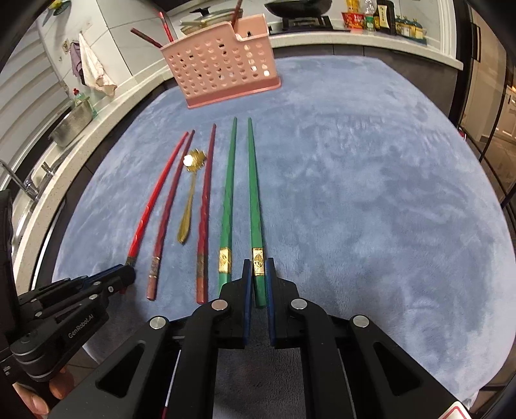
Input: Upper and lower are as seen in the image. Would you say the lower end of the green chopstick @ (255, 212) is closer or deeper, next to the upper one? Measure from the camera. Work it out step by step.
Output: Ends: lower (260, 307); upper (250, 117)
Axis, upper to lower (right, down, forward): x=0.05, y=0.78, z=-0.62
Result: Closer.
